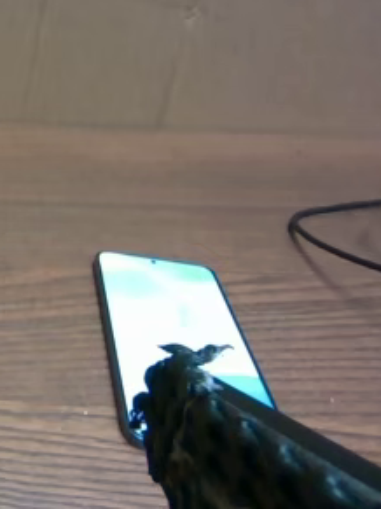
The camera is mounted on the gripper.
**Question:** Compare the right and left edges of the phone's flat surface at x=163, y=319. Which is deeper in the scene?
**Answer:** the right edge

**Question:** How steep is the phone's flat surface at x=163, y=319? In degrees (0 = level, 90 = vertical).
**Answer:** 1°

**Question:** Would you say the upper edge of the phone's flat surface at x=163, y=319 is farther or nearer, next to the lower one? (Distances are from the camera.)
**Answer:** farther

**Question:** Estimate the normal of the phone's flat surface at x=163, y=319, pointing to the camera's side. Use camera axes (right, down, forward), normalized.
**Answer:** (0.29, -0.80, -0.52)

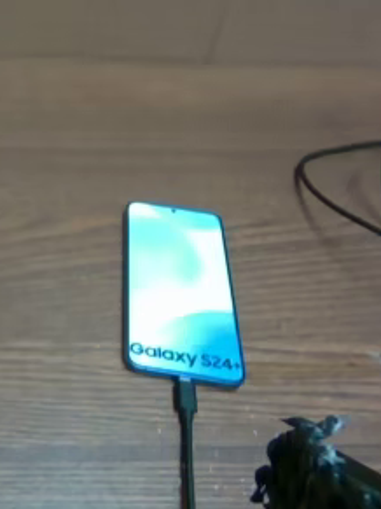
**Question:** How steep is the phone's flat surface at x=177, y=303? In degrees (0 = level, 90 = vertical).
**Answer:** 1°

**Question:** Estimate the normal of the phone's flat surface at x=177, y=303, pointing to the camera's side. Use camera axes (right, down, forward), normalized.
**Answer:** (0.30, -0.67, -0.68)

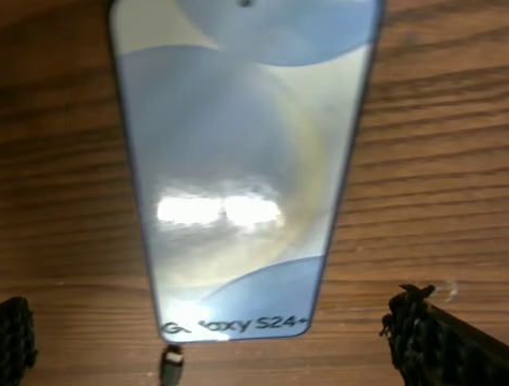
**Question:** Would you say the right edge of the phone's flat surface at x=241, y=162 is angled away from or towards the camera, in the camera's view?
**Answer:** away from the camera

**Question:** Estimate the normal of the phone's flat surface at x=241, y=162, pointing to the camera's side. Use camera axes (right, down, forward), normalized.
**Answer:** (0.17, 0.56, -0.81)

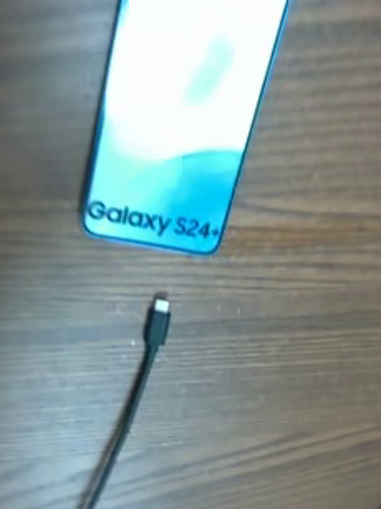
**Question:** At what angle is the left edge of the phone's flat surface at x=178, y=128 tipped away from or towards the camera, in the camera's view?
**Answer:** towards the camera by 12°

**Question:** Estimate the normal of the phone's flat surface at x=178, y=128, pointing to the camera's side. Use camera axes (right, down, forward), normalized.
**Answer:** (0.23, 0.33, -0.91)

